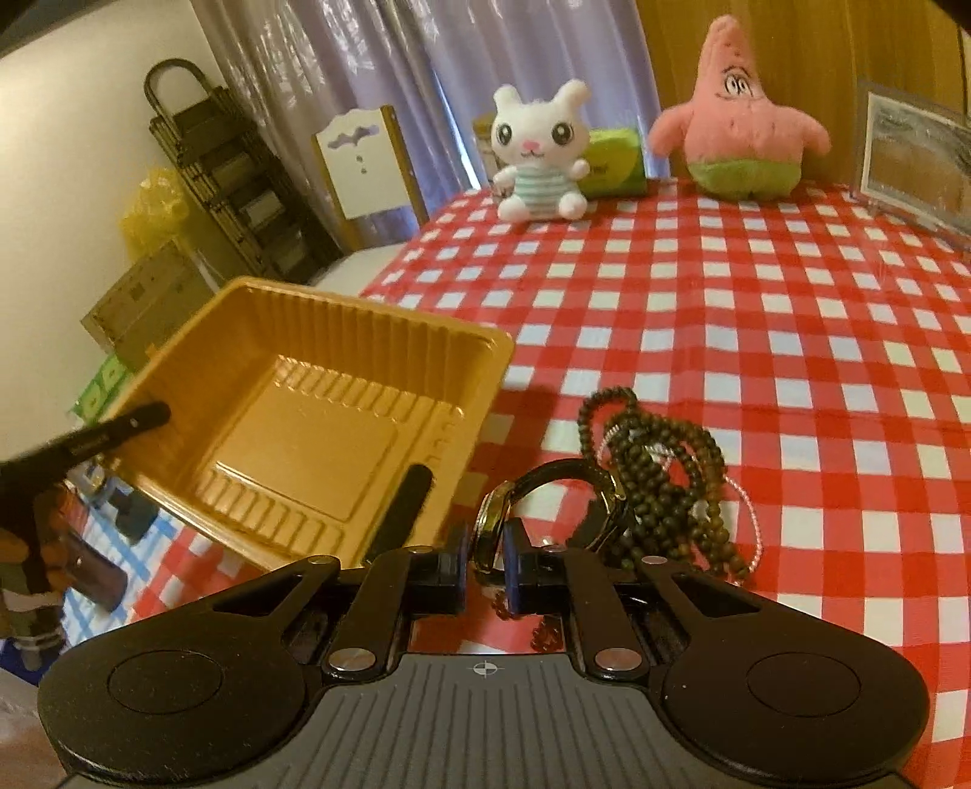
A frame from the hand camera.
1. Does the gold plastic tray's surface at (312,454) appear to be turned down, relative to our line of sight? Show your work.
Normal (right, down, forward): x=-0.04, y=-0.67, z=-0.74
Result: nope
